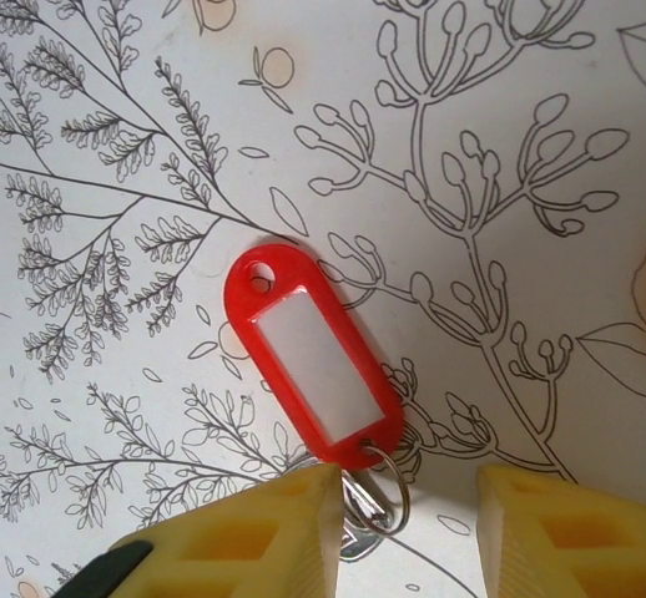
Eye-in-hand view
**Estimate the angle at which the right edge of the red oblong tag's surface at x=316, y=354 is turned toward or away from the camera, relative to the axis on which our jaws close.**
11° toward the camera

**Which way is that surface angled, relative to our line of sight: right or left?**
Left

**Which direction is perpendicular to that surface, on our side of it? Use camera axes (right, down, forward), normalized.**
(-0.34, 0.11, -0.93)

